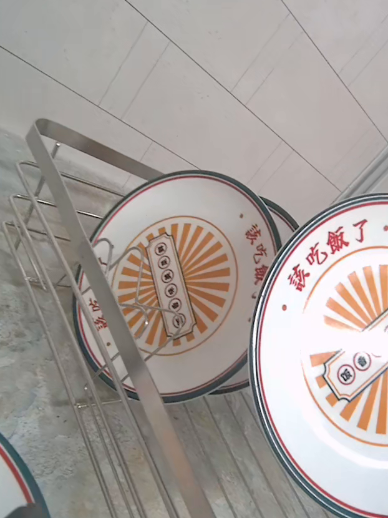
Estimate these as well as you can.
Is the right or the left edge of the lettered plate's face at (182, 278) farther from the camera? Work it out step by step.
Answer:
Normal (right, down, forward): x=-0.38, y=-0.36, z=-0.85
Result: Left.
